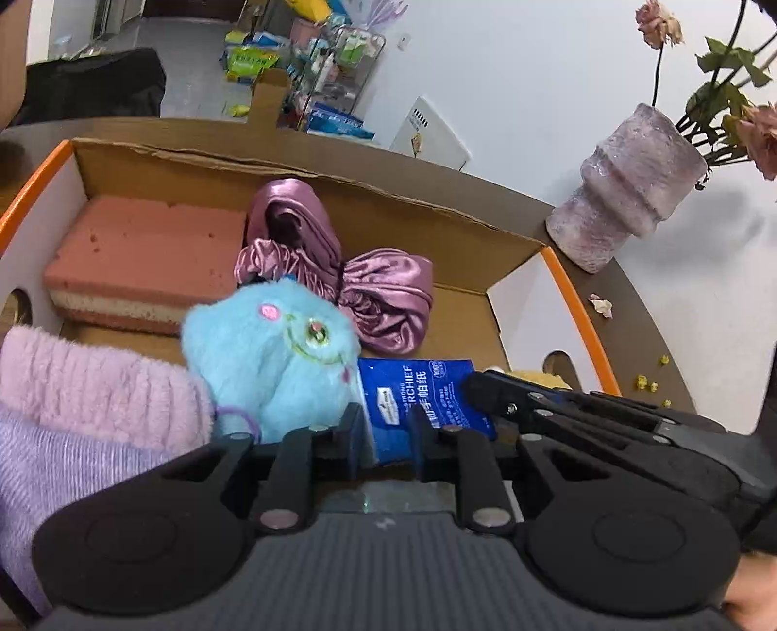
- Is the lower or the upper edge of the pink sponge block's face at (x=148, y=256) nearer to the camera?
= Lower.
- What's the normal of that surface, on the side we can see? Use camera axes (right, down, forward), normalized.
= (0.43, -0.53, -0.73)
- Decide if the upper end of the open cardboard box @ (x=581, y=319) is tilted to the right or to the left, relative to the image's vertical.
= Left.
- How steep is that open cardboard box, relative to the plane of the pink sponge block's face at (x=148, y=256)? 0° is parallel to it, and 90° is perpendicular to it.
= 1 degree.
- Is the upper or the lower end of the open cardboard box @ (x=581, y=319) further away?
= Upper.
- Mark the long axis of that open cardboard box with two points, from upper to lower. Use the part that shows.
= (x=544, y=245) and (x=613, y=396)
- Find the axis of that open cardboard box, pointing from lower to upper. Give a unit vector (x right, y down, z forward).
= (-0.17, -0.83, 0.53)
